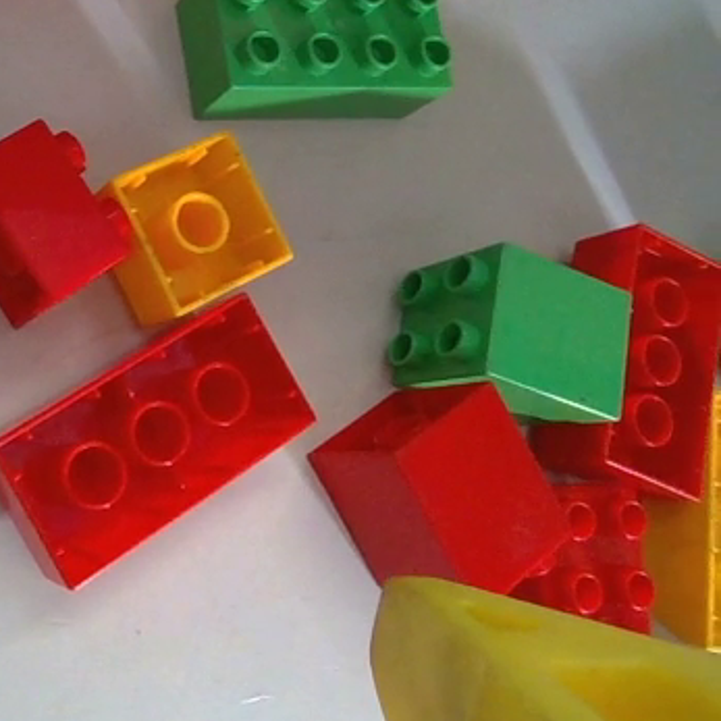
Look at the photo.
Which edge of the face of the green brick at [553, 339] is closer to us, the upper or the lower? The lower edge
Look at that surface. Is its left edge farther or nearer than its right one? Nearer
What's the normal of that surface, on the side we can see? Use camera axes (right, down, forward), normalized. [0.59, -0.13, -0.80]
